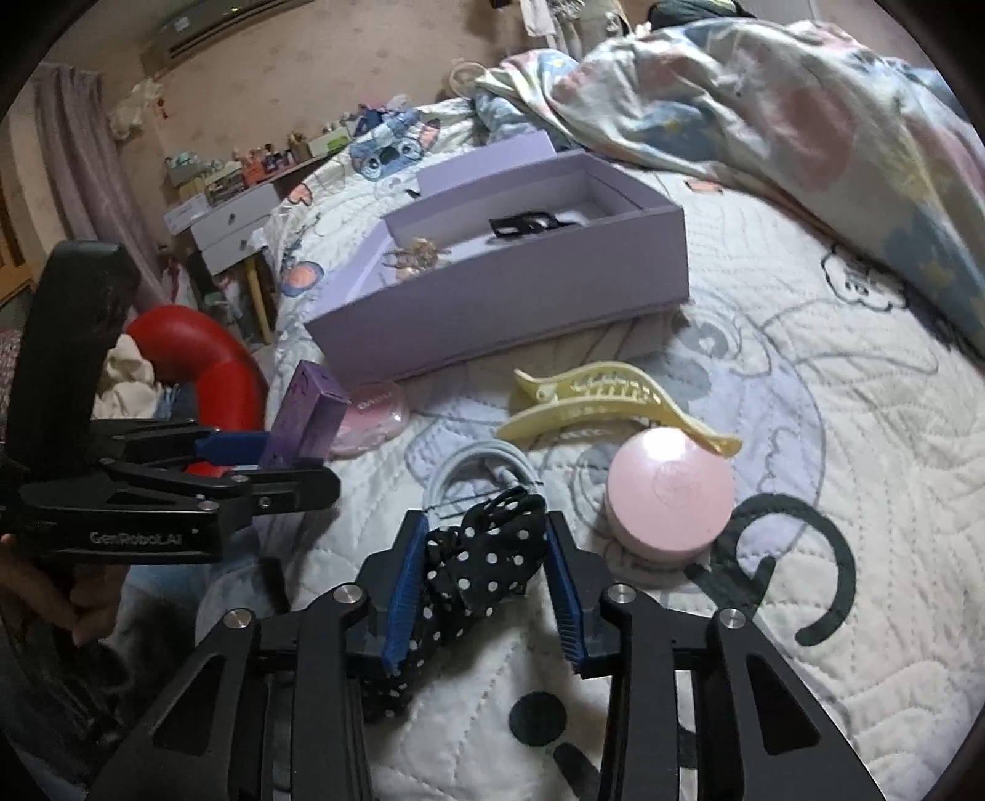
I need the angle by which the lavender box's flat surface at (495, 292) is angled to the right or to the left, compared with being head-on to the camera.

1° right

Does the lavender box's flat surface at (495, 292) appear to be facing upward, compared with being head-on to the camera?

No

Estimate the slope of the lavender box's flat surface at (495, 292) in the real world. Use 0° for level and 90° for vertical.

84°

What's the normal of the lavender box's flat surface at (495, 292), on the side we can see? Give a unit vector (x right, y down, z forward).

(0.01, 0.67, -0.74)

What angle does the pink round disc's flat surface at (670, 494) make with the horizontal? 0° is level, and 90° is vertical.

5°

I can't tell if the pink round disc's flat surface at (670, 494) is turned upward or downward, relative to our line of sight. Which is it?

Up

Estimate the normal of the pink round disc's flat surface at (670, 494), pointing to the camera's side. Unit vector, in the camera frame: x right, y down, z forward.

(-0.19, -0.60, -0.77)

